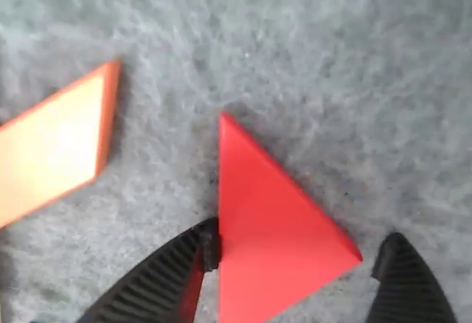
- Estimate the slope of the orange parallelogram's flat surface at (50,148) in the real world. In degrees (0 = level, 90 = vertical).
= 0 deg
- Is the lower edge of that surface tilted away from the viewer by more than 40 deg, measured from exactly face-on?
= no
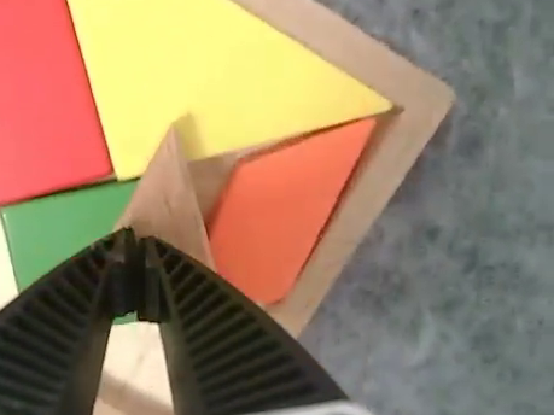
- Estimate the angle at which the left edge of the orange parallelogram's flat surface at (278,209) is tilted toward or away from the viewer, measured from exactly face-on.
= toward the viewer by 13 deg
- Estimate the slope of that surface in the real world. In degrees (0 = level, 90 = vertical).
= 1 deg
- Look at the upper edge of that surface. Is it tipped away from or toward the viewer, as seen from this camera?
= toward the viewer
